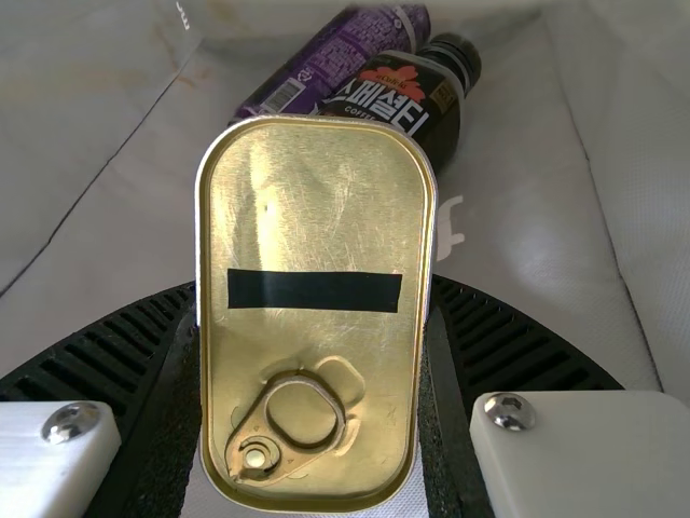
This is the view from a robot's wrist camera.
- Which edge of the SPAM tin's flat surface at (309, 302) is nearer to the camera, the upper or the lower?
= upper
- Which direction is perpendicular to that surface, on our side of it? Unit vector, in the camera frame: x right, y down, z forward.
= (0.03, 0.08, -1.00)
